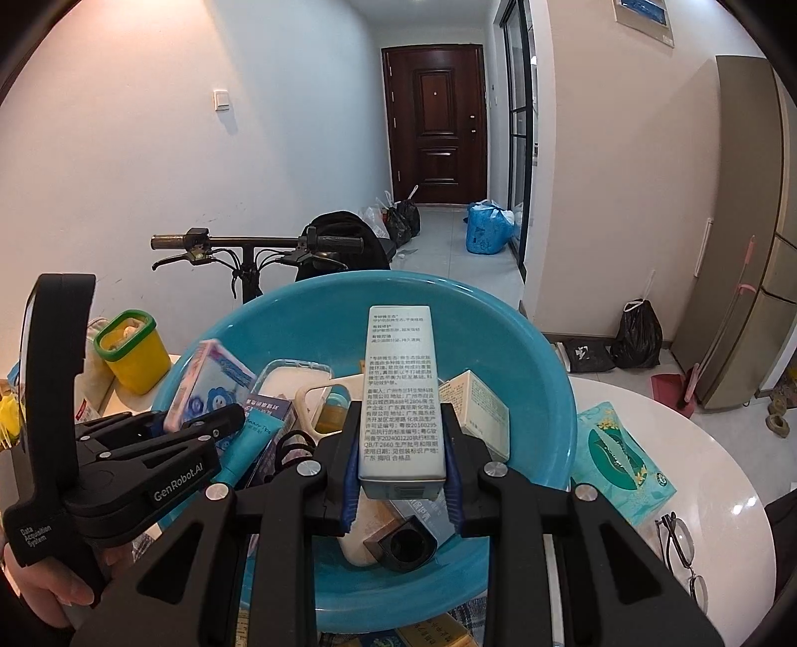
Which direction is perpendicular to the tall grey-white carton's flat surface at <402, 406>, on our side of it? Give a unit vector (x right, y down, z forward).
[-0.03, -0.71, -0.70]

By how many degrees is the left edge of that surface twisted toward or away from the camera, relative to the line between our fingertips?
Away from the camera by 2 degrees.

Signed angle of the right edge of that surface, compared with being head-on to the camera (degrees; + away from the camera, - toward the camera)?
-1

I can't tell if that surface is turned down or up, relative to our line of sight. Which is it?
Up.

